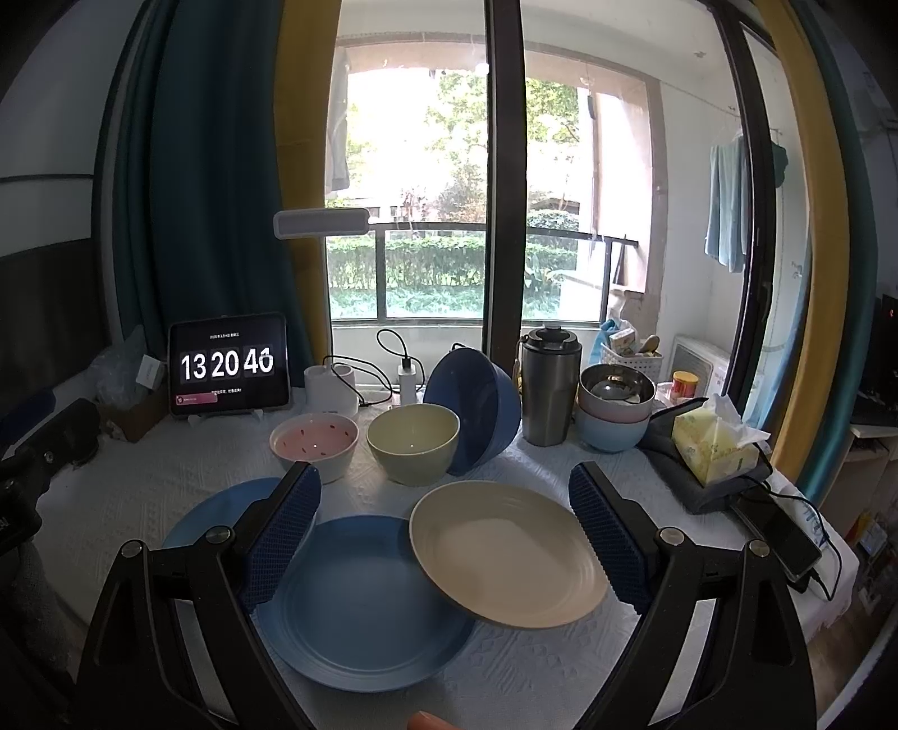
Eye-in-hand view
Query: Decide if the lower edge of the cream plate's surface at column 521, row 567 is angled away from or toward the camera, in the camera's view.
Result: toward
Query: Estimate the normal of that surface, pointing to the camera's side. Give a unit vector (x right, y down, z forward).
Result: (0.00, -0.94, -0.35)
